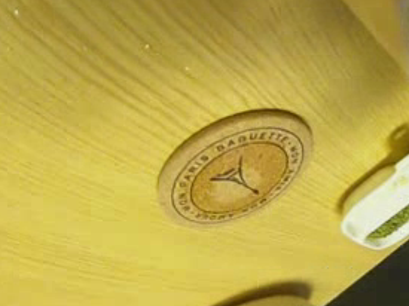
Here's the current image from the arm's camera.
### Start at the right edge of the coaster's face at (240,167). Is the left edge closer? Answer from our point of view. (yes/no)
Yes

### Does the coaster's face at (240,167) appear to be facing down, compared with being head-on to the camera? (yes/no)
Yes

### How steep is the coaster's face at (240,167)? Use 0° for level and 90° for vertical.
2 degrees

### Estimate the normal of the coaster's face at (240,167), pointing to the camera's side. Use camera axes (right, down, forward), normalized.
x=0.41, y=0.64, z=-0.65

